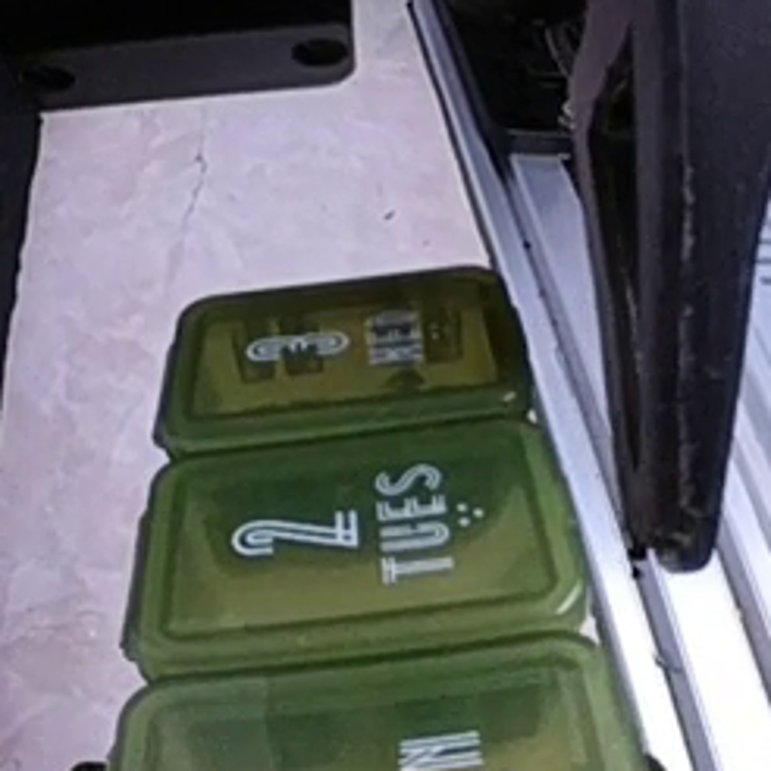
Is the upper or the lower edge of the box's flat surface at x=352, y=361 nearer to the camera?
The lower edge.
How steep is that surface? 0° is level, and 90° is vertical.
17°.
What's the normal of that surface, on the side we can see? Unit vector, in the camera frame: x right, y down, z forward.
x=-0.10, y=-0.72, z=-0.69
